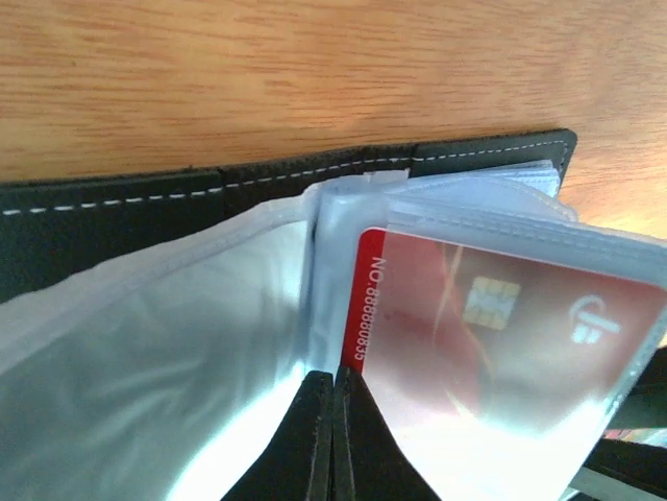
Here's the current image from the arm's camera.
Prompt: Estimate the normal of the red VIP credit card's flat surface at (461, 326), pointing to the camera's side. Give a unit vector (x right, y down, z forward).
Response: x=-0.19, y=0.45, z=-0.87

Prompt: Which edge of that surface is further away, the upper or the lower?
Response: lower

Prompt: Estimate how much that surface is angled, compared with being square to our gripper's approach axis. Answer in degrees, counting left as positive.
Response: 11

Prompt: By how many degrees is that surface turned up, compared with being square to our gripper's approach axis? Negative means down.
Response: -1

